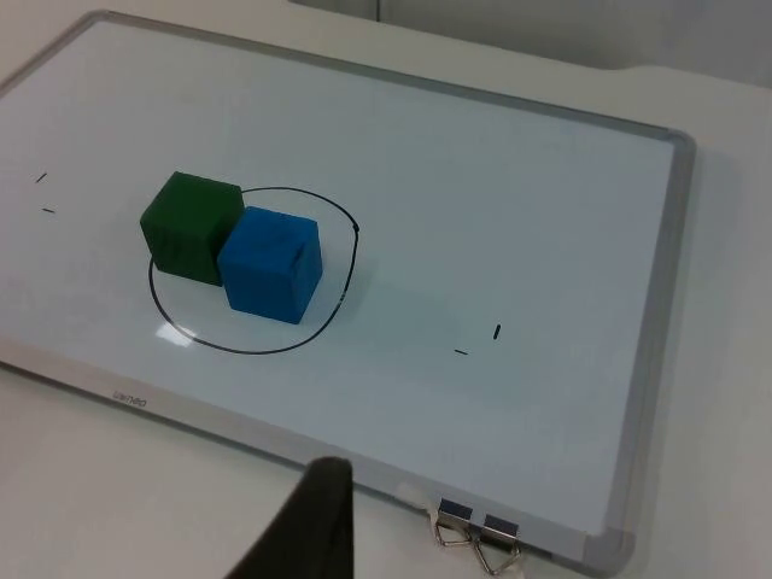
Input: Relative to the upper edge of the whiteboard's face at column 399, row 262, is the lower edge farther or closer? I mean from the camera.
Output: Closer.
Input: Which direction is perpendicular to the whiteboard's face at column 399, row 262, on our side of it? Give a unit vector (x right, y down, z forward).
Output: (0.02, -0.67, -0.75)
